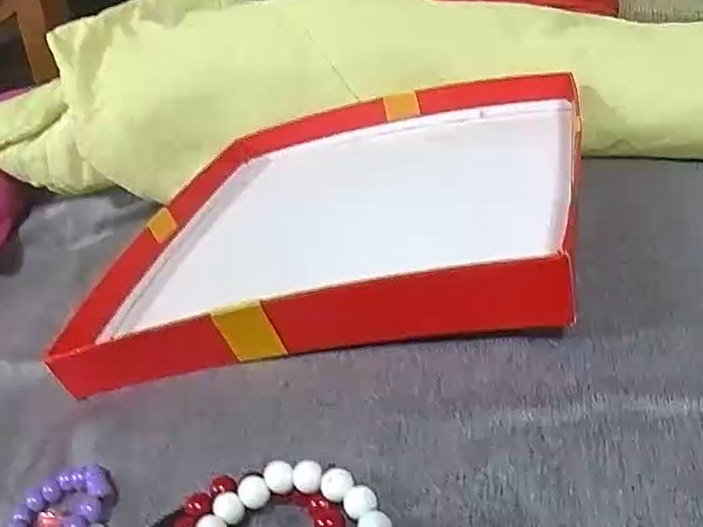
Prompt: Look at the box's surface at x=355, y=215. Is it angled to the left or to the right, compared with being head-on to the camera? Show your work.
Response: Normal (right, down, forward): (-0.32, -0.81, -0.49)
Result: to the left

